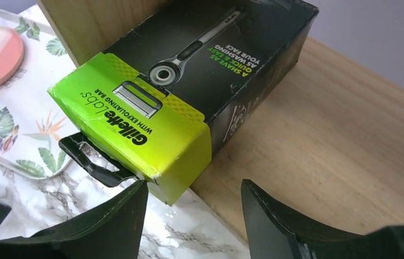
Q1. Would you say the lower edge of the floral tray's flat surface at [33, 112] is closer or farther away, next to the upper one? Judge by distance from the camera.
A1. Closer.

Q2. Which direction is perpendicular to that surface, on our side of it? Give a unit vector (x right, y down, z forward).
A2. x=0.00, y=-0.53, z=-0.85

